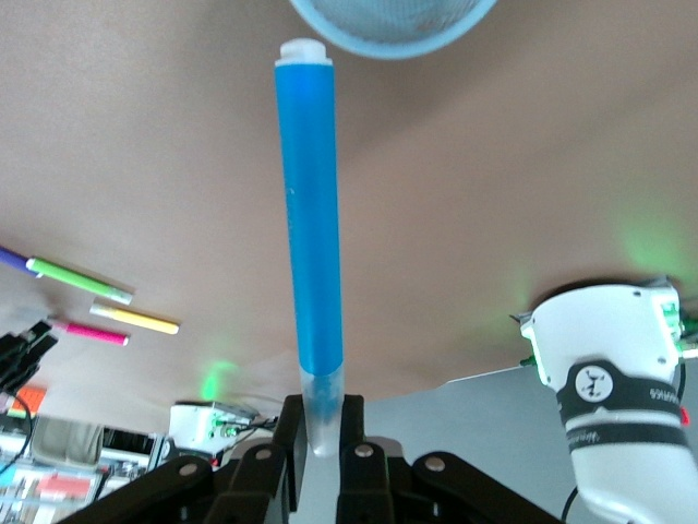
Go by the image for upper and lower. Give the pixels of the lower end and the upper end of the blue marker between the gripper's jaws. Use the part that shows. (325, 456) and (304, 39)
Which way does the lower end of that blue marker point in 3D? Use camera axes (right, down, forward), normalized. (0.01, 0.90, 0.44)
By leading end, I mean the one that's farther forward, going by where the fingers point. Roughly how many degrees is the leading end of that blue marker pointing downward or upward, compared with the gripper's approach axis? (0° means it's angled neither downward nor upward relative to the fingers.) 71° downward
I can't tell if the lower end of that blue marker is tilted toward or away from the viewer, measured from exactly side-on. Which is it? Away from the viewer
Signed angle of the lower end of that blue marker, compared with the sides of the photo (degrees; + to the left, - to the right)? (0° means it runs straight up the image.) -3
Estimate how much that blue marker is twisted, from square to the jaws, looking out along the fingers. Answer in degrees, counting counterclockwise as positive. 0
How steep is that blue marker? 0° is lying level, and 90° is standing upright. 31°
